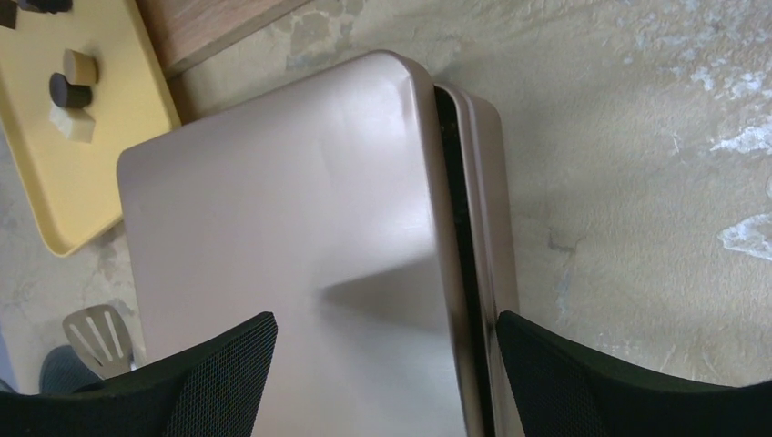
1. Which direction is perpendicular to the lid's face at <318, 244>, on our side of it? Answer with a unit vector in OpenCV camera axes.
[-0.48, 0.13, -0.87]
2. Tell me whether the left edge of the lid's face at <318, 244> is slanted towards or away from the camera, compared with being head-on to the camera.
away
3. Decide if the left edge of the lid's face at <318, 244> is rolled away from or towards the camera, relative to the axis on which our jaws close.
away
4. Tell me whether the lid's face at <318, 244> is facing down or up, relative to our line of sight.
down
